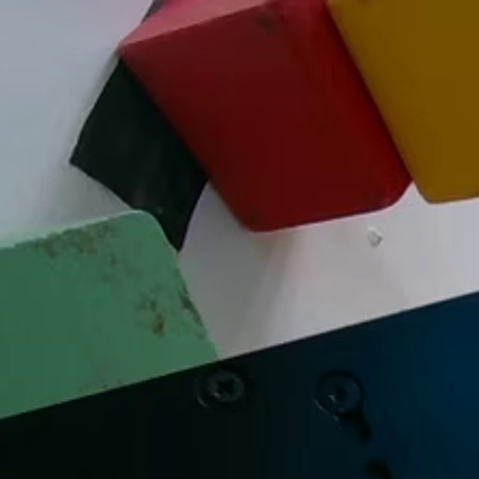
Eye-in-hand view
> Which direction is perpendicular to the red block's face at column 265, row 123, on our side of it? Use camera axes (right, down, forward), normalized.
x=-0.47, y=0.60, z=-0.65
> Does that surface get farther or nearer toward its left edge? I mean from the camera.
farther
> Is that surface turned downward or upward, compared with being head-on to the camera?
down
